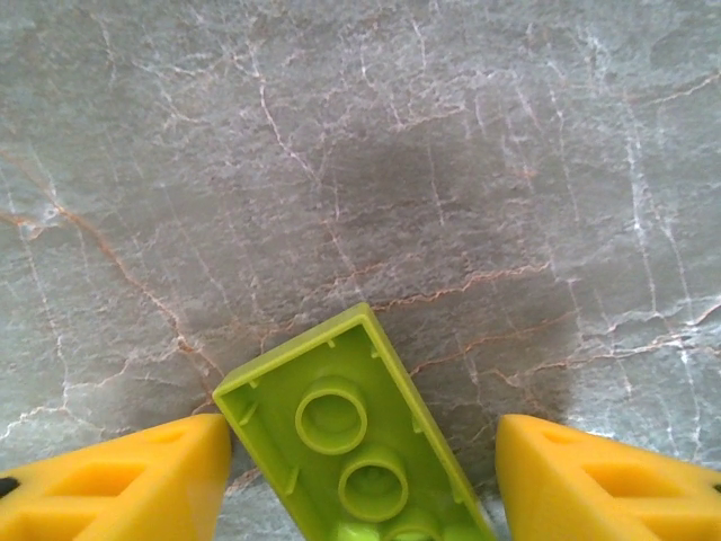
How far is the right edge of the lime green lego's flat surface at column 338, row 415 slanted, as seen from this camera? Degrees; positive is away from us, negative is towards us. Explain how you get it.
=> Normal (right, down, forward): (-0.03, 0.17, -0.98)
Result: -5
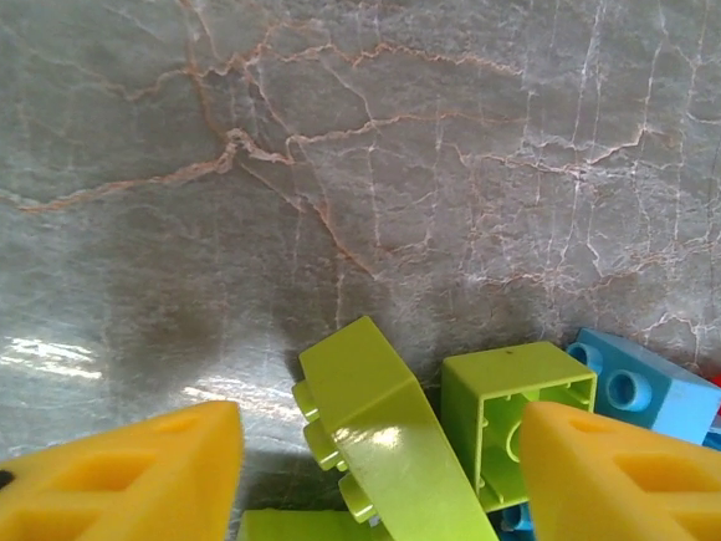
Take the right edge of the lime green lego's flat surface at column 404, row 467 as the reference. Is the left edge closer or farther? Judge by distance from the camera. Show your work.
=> Normal (right, down, forward): (0.26, 0.28, -0.92)
Result: Closer
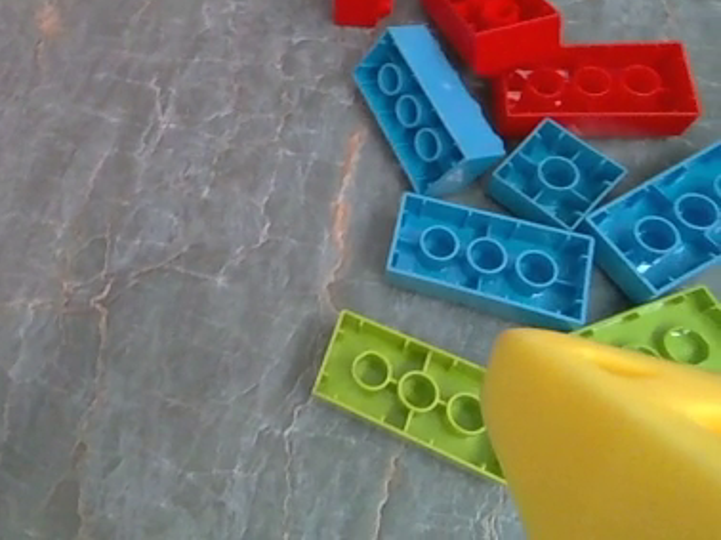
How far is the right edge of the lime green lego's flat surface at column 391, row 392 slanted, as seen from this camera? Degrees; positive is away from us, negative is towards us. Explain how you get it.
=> Normal (right, down, forward): (0.08, -0.32, -0.94)
Result: 7
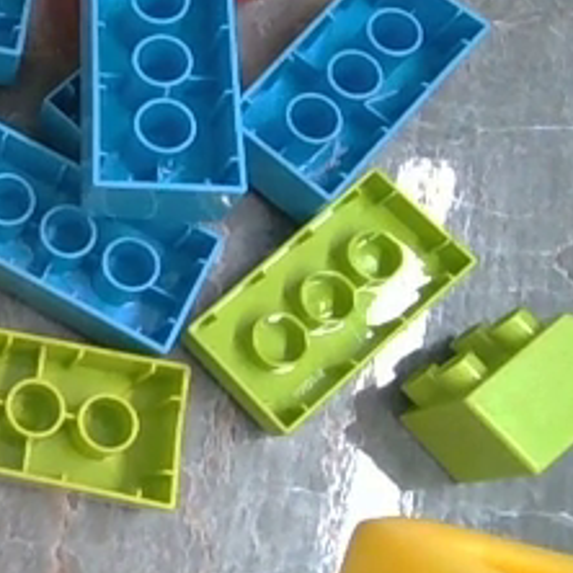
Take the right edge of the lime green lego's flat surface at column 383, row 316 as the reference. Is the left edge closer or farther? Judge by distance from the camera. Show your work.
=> Normal (right, down, forward): (0.36, -0.20, -0.91)
Result: Closer
